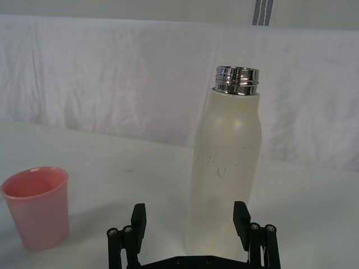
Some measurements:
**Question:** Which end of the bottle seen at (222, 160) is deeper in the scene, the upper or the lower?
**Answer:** the lower end

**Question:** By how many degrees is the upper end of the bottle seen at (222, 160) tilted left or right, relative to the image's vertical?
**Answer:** right by 11 degrees

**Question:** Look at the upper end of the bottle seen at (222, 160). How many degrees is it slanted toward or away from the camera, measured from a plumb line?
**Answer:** away from the camera by 4 degrees

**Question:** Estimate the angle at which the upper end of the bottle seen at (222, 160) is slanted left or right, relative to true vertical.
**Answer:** right by 2 degrees

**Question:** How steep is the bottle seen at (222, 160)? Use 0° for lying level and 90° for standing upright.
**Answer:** 85 degrees

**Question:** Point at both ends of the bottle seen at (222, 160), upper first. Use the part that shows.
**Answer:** (240, 67) and (204, 259)

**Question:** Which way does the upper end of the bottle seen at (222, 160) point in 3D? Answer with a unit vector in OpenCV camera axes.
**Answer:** x=0.11, y=-0.95, z=-0.29

